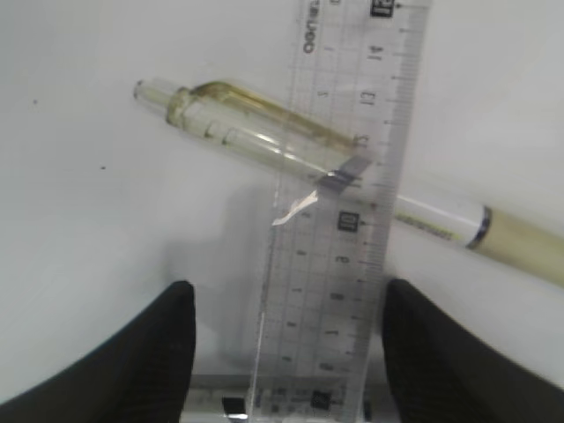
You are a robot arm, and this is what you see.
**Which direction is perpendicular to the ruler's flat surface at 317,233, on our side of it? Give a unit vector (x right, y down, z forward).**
(-0.21, 0.16, -0.96)

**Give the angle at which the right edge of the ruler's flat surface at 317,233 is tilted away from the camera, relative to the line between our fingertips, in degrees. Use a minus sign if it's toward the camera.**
-12

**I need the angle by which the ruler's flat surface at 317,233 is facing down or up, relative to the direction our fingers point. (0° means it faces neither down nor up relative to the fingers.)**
Up by 13 degrees.

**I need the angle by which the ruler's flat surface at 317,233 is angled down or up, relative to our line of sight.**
Down by 12 degrees.

